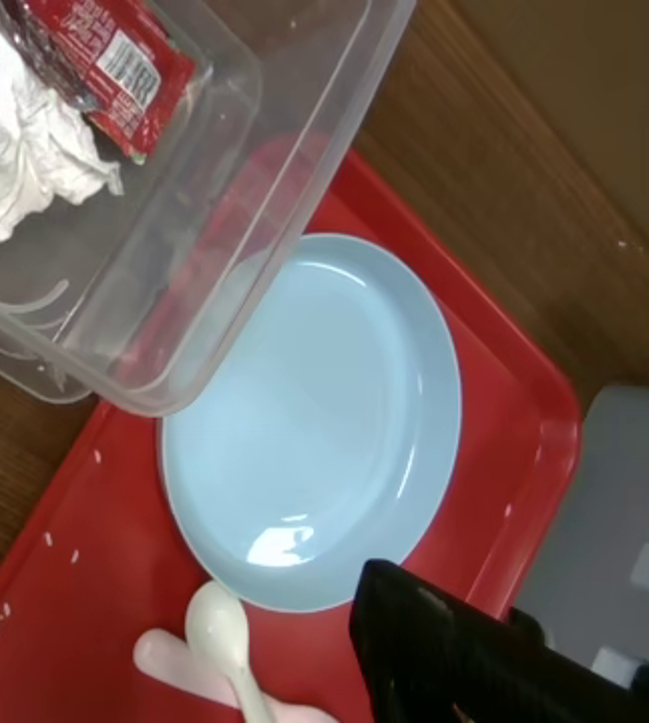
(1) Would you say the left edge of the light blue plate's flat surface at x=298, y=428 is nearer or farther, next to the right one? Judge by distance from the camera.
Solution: Nearer.
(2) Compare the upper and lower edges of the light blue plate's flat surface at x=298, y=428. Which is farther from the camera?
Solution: Lower.
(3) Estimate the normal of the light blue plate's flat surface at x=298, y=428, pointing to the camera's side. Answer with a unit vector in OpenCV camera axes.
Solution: (0.69, 0.08, -0.72)
